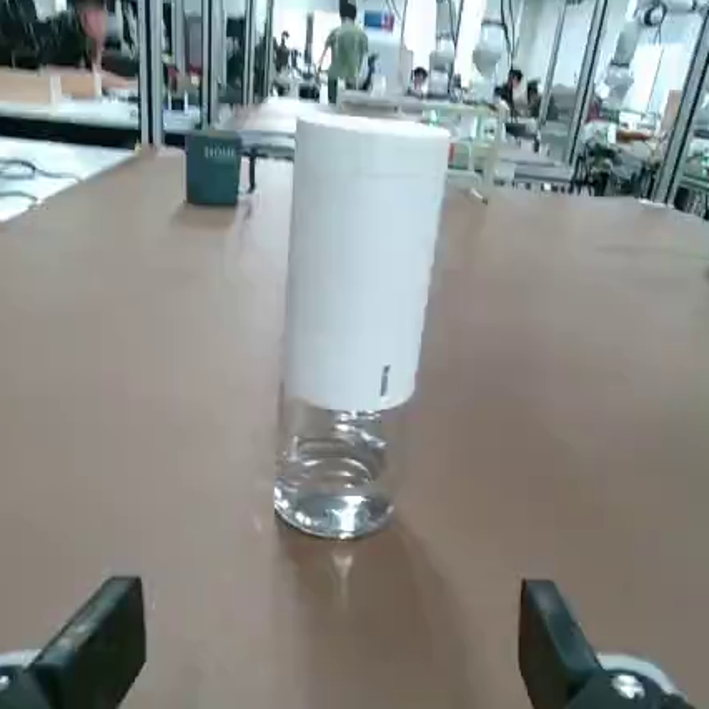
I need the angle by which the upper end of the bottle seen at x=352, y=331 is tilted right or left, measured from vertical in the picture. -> 7° right
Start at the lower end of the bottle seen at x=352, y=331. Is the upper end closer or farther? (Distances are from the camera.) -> Closer
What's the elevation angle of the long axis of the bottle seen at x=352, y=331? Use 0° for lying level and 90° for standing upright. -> 89°
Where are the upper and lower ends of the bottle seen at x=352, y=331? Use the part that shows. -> x=378, y=117 and x=327, y=537
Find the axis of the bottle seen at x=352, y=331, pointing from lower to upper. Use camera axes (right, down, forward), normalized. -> x=0.11, y=-0.91, z=-0.40
